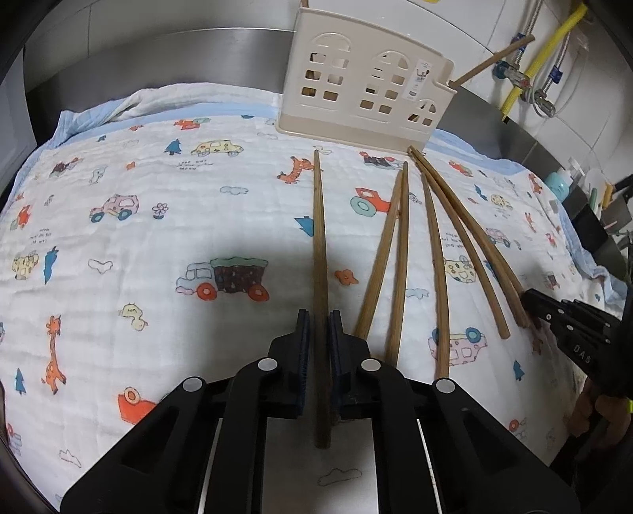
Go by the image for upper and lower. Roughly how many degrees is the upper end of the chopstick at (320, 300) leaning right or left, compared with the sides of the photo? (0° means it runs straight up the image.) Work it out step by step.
Ends: upper (317, 150); lower (323, 448)
Result: 1° left

